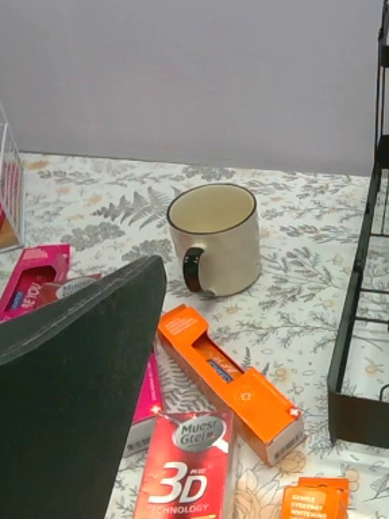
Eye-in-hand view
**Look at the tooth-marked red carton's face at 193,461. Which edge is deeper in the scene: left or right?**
The left edge

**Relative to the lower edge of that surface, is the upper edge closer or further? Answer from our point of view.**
Further

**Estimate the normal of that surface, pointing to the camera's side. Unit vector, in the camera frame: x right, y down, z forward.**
x=-0.16, y=-0.78, z=-0.61

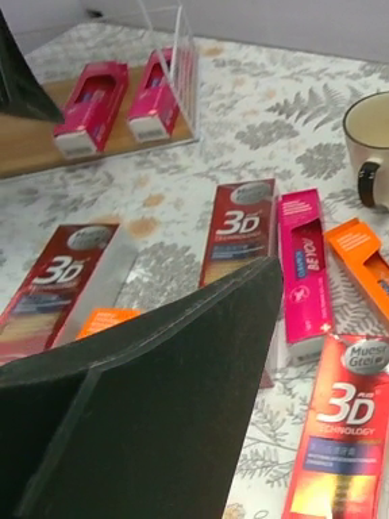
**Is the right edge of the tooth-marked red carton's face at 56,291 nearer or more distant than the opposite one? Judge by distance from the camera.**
Nearer

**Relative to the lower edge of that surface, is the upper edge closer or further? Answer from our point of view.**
Further

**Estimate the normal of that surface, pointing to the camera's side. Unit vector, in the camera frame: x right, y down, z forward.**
x=-0.34, y=-0.64, z=-0.69

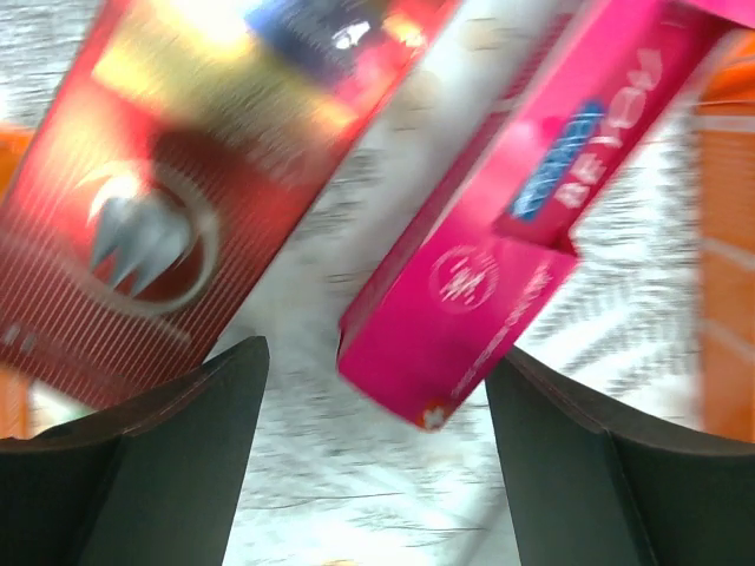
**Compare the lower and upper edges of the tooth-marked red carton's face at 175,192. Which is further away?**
The lower edge

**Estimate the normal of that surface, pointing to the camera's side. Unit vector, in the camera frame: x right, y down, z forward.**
x=0.08, y=0.34, z=-0.94

